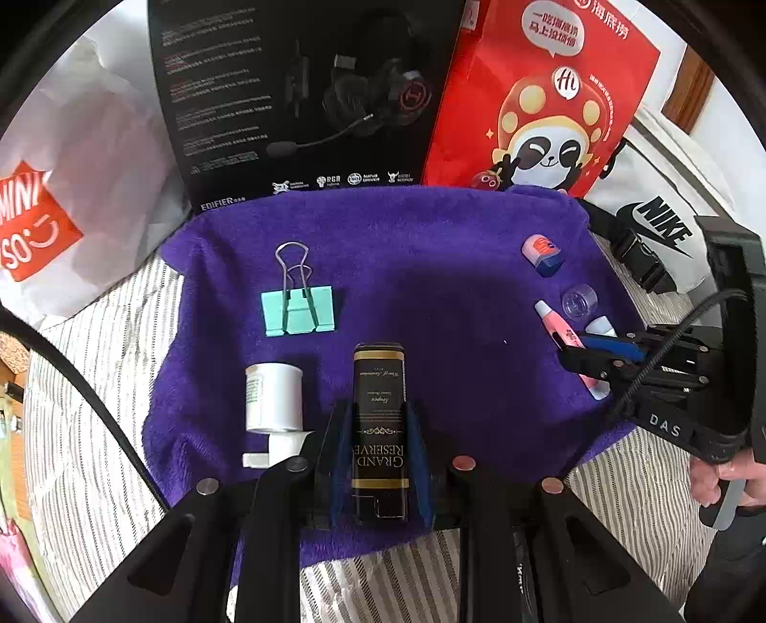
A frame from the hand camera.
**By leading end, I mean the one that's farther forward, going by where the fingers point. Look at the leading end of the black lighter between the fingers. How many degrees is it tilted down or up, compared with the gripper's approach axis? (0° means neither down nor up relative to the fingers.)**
50° up

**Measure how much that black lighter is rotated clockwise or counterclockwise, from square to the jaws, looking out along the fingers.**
2° counterclockwise

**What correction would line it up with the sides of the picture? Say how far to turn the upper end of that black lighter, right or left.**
turn it 1° right

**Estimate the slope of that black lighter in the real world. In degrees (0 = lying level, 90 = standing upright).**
1°

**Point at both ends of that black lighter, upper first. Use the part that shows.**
(x=377, y=343) and (x=381, y=523)

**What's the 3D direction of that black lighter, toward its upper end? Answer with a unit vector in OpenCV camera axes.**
[-0.03, -0.88, 0.48]

